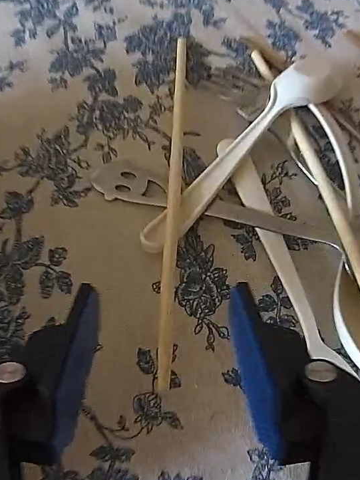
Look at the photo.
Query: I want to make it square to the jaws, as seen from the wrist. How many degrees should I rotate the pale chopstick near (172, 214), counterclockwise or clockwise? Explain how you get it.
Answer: Ends: upper (182, 37); lower (161, 392)
Axis, lower to upper (right, down, forward): (0.05, -0.93, 0.38)
Fingers: (-0.04, -0.37, 0.93)
Result: Turn it counterclockwise by 5 degrees
